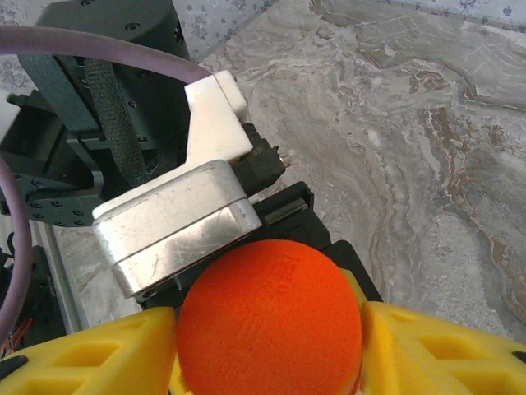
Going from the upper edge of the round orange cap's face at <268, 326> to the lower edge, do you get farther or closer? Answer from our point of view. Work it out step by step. Normal (right, down, forward): (-0.08, -0.51, -0.85)
Result: closer
